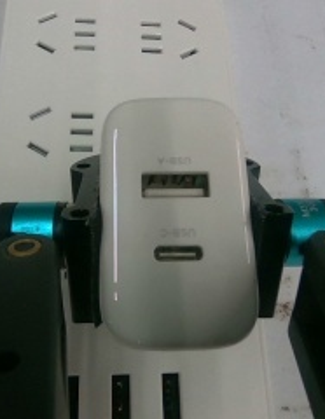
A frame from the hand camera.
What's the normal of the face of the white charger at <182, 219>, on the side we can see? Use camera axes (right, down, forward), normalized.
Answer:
[0.04, -0.25, -0.97]
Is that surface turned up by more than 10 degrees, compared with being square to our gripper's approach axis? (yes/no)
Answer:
yes
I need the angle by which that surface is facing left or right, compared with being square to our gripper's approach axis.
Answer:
3 degrees left
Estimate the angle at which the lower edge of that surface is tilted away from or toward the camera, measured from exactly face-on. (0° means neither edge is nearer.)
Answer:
13 degrees toward the camera
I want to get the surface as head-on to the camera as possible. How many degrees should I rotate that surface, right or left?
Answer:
turn it 5 degrees left
